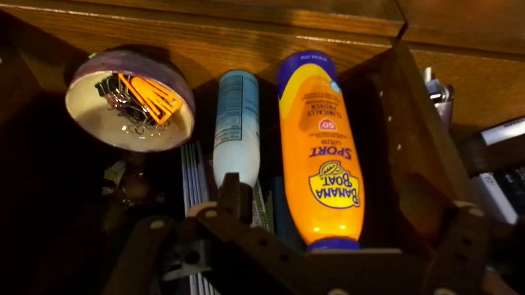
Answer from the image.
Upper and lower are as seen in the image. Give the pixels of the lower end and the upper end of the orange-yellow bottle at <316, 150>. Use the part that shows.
<328, 251> and <305, 52>
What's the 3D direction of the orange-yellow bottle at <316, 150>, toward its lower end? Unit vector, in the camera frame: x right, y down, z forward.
(0.00, 0.84, -0.55)
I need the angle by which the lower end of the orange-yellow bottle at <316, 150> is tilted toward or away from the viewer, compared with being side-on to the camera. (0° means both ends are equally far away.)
36° toward.
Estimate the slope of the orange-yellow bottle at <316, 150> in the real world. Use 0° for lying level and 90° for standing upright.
87°.
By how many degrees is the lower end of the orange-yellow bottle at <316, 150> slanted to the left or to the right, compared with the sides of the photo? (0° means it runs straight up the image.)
6° right.
